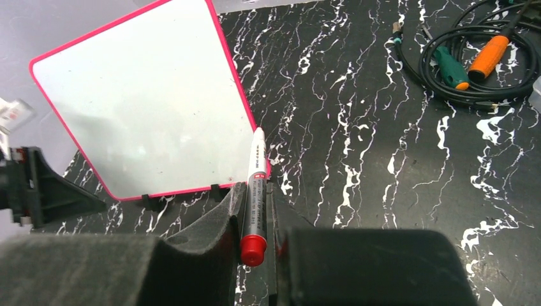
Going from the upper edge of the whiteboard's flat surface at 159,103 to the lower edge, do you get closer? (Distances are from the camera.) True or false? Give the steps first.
Normal (right, down, forward): [-0.24, 0.47, -0.85]
Result: false
